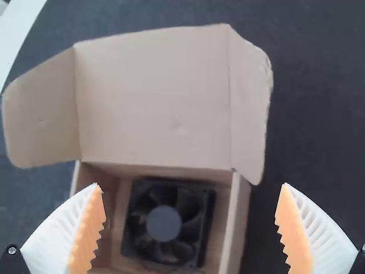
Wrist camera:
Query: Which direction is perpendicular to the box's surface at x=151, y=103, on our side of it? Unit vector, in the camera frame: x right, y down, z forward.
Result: (-0.32, 0.18, -0.93)
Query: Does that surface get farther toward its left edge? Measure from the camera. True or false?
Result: true
